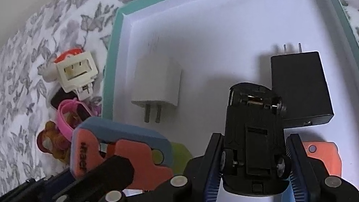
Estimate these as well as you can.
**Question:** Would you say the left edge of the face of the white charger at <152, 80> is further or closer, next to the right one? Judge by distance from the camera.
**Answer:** Further.

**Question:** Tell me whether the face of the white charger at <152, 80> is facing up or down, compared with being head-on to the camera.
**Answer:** Up.

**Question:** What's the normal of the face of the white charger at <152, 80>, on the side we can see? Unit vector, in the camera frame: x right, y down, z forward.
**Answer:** [-0.44, -0.24, -0.86]

